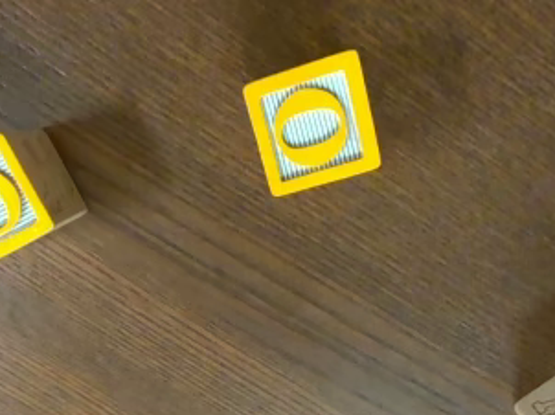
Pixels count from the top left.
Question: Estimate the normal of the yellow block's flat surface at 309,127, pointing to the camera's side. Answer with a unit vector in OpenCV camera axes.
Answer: (-0.03, 0.15, -0.99)

